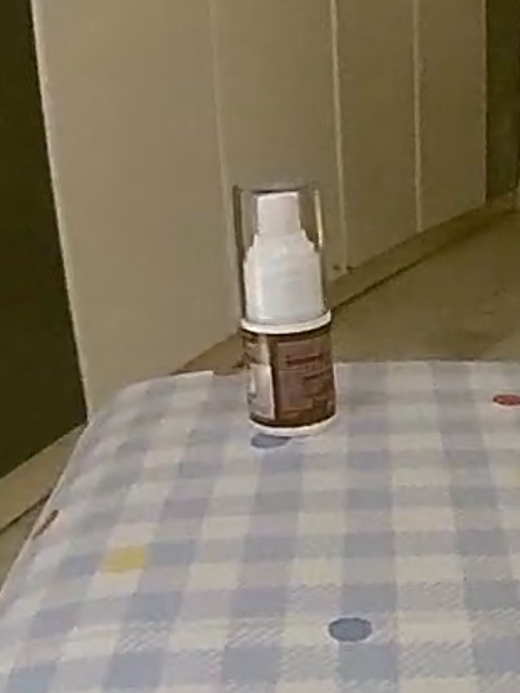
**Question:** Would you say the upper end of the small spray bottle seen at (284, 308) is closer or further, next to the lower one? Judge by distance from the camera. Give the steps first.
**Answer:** Ends: upper (275, 187); lower (294, 430)
Axis, lower to upper (right, down, forward): [-0.09, -0.98, -0.18]
Result: closer

